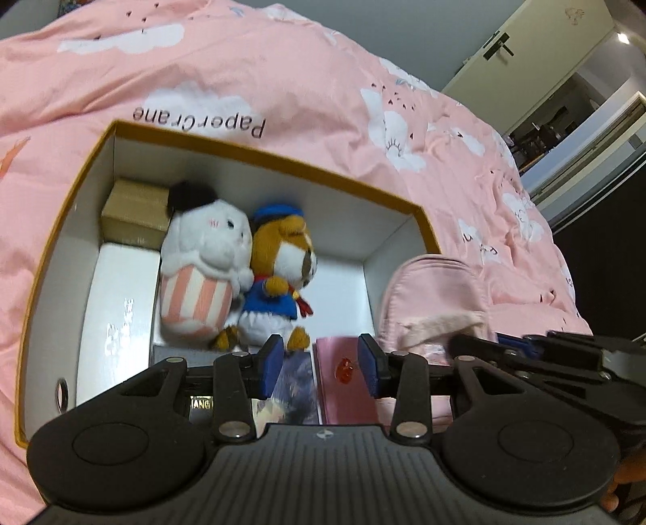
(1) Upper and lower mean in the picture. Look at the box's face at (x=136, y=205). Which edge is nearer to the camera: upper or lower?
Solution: Lower
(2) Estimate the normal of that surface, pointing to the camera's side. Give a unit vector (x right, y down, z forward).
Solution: x=0.49, y=-0.46, z=-0.74
